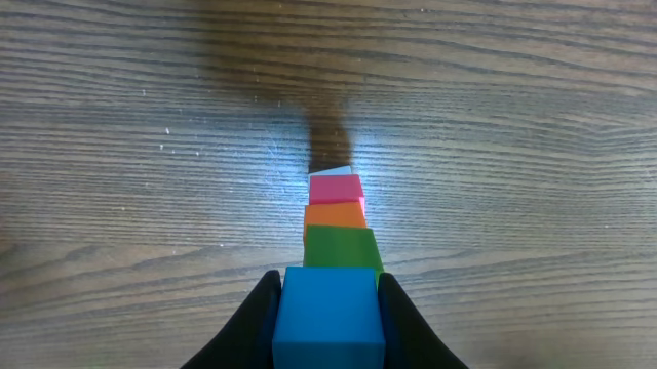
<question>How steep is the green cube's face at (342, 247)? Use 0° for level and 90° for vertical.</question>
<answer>86 degrees</answer>
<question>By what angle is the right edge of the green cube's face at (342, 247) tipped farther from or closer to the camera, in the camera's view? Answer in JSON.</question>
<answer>{"direction": "closer", "degrees": 2}</answer>
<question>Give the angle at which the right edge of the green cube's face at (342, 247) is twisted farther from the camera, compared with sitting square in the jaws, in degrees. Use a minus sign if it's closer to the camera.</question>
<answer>0</answer>
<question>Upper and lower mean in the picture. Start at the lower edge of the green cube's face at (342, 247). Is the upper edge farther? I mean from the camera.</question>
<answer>yes</answer>
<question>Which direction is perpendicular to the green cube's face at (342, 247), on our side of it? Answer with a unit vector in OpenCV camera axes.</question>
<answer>x=-0.05, y=-0.88, z=-0.48</answer>
